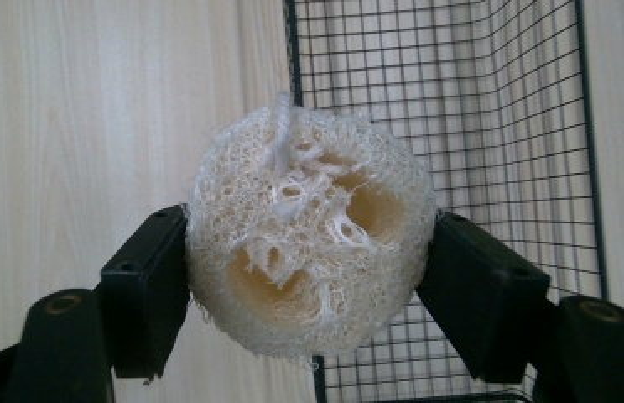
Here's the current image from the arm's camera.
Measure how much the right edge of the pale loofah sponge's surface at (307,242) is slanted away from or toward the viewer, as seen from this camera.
8° away from the viewer
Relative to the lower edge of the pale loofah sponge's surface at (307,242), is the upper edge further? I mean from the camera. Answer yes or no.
No
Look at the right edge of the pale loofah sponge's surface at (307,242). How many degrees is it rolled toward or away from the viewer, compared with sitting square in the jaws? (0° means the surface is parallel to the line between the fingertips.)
1° away from the viewer
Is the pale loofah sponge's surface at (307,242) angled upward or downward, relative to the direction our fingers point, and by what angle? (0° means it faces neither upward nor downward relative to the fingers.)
4° upward
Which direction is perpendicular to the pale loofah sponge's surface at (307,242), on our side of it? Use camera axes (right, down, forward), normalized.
(0.14, 0.24, -0.96)
